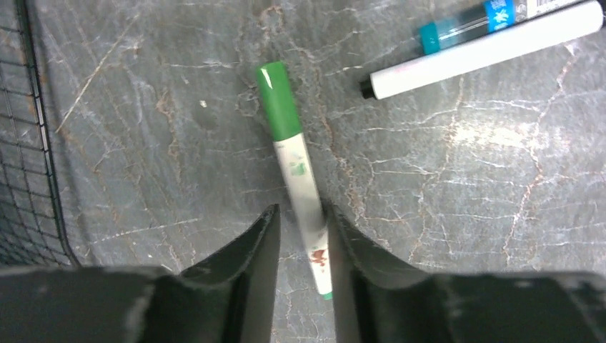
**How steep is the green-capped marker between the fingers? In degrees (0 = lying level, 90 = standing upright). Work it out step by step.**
Ends: upper [268, 63]; lower [330, 298]
Axis, lower to upper (right, down, forward): (-0.22, -0.87, -0.44)
Up: (-0.25, 0.45, -0.86)
Result: 3°

